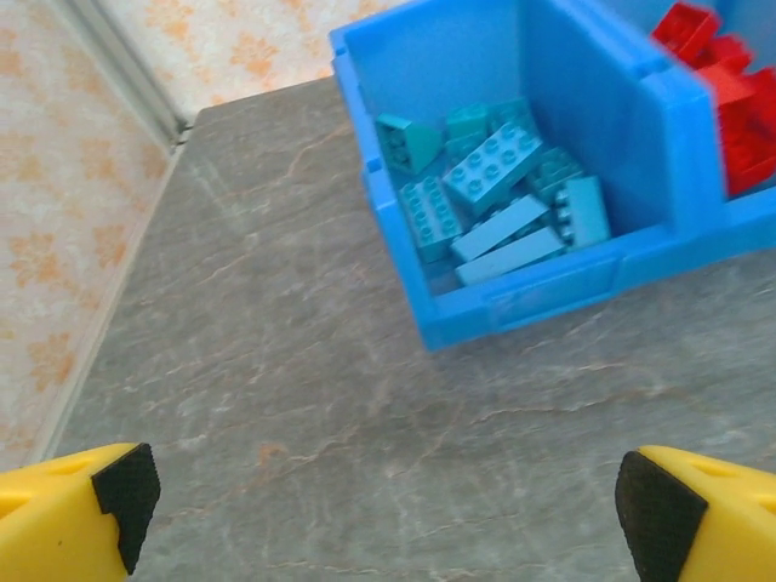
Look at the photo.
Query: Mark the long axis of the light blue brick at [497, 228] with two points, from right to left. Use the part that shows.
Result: [543, 199] and [454, 255]
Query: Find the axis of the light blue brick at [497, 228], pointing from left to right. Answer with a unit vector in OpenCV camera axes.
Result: [0.85, -0.53, 0.06]
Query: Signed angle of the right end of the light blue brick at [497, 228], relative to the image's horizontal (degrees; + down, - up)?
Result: -32
